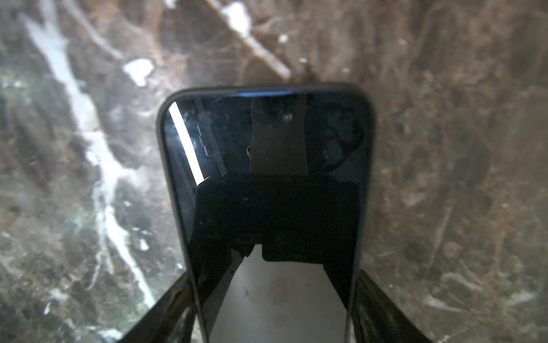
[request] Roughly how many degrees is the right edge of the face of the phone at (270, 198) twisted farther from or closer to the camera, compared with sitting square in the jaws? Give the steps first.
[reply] Normal (right, down, forward): [0.00, 0.30, -0.95]
Line between the fingertips: [1.00, 0.00, 0.01]
Result: 0°
